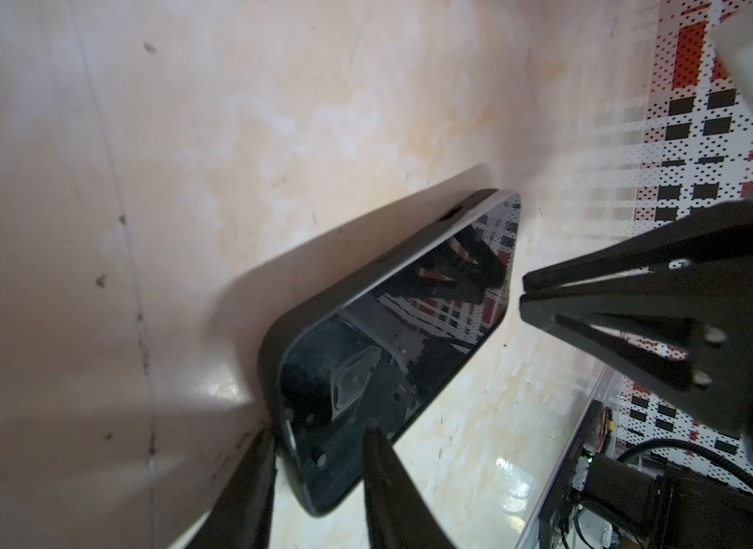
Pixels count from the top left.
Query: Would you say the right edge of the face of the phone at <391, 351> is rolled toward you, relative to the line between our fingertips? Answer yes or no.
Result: no
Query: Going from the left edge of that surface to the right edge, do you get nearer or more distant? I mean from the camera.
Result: more distant
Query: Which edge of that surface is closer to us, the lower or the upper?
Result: the upper edge
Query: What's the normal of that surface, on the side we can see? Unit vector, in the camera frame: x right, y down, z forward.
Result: [0.72, 0.16, -0.68]
